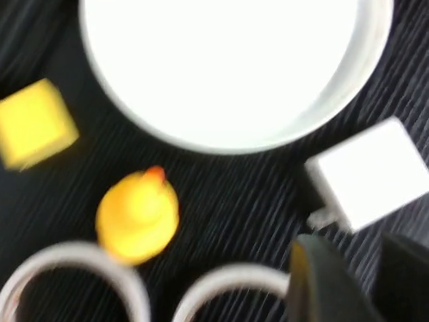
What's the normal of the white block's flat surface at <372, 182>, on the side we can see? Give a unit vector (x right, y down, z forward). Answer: x=0.07, y=-0.12, z=-0.99
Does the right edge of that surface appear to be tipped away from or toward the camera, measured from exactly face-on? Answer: away
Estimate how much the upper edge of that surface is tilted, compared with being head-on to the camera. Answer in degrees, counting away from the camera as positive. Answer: 5
